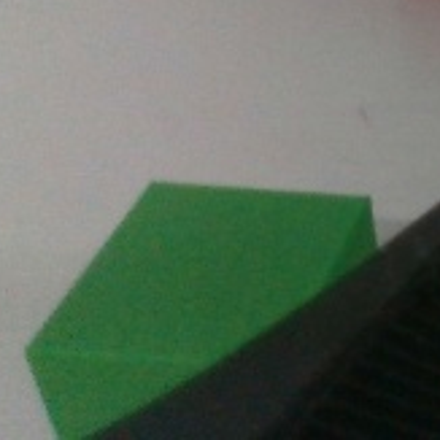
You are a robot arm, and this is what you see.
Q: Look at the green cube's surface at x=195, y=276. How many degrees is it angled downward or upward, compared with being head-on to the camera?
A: 45° up
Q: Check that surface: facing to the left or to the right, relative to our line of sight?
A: left
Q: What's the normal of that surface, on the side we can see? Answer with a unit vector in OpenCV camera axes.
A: (-0.21, -0.71, -0.67)
